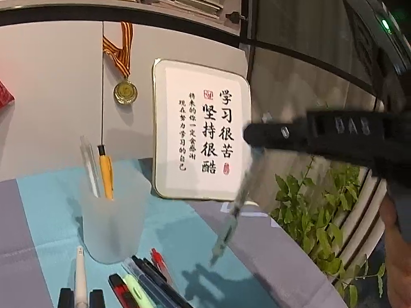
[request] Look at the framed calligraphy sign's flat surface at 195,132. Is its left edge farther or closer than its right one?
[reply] closer
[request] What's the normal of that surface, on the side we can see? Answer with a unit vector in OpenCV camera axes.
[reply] [0.44, -0.01, -0.90]
